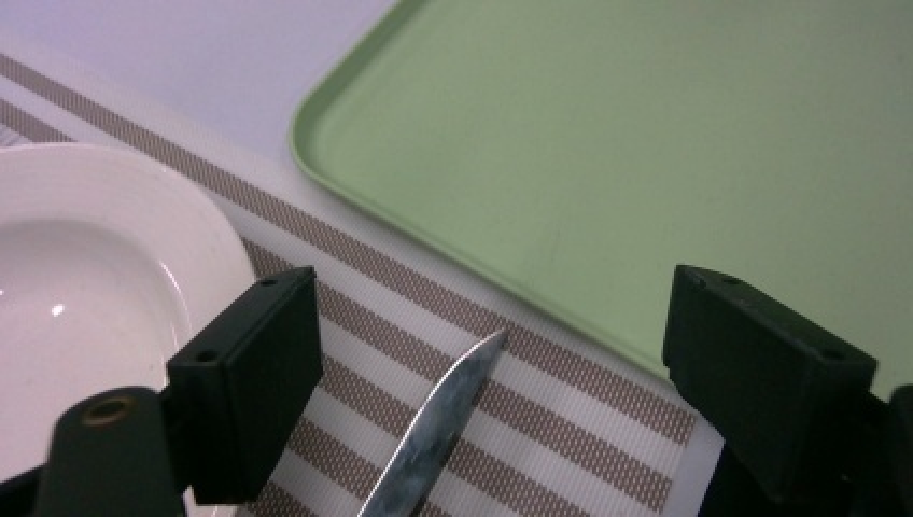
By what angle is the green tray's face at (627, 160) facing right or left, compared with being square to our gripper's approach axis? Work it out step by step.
Normal (right, down, forward): x=-0.10, y=-0.42, z=-0.90
Fingers: x=0.00, y=-0.30, z=0.95
Result: Left by 8 degrees
